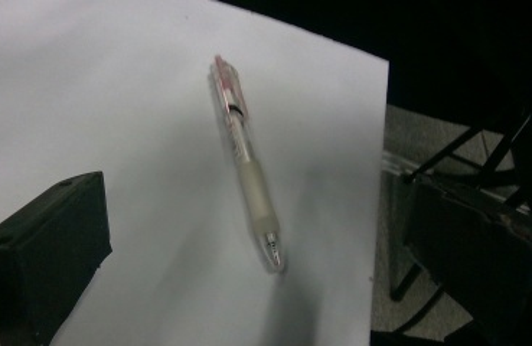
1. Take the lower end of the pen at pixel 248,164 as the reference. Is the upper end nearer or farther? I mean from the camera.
farther
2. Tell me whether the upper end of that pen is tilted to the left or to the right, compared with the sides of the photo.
left
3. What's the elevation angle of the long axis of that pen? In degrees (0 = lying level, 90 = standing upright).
3°
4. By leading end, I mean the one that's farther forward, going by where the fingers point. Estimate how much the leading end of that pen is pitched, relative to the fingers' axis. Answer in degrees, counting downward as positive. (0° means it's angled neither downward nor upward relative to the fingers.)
-39
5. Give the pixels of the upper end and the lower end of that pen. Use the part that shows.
218,56 and 277,271
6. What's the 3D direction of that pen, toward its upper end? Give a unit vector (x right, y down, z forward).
(-0.25, -0.82, 0.51)
